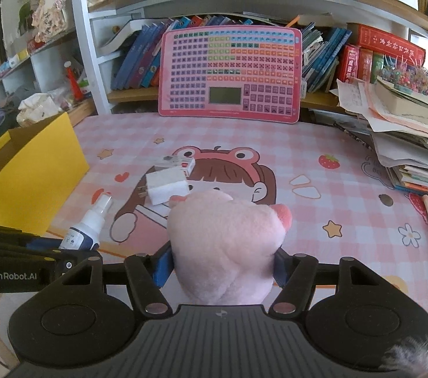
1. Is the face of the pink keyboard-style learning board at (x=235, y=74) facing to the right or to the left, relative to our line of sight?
to the left
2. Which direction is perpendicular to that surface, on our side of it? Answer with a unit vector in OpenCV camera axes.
x=-0.26, y=0.32, z=-0.91
